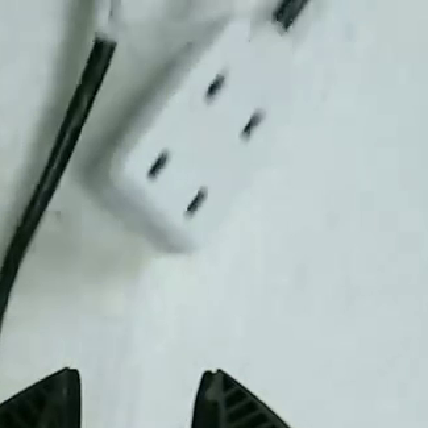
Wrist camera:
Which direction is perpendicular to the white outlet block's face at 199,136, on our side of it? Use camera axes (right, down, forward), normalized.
[0.44, -0.04, -0.90]
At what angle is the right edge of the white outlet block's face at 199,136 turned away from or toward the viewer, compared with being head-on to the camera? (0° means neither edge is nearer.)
Away from the viewer by 25°.
